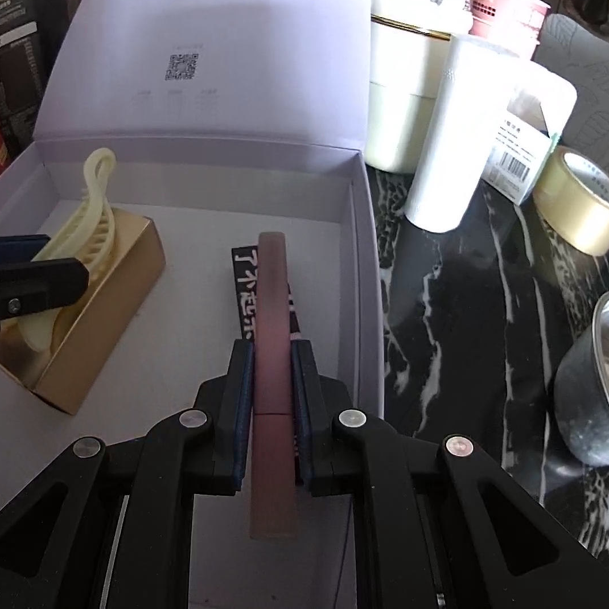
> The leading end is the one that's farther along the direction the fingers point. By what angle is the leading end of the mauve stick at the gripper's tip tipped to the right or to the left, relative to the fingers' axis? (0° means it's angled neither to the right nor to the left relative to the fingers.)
0 degrees
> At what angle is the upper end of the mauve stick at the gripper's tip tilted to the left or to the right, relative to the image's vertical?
0 degrees
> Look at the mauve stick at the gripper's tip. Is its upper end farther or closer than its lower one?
farther
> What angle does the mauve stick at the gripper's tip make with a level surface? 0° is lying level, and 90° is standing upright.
10 degrees
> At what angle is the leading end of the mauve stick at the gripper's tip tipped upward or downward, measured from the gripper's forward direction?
up by 24 degrees
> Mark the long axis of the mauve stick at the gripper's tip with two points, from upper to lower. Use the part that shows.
x=271, y=232 and x=274, y=538
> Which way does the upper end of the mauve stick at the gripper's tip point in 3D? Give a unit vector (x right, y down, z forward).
[-0.07, -0.73, 0.68]
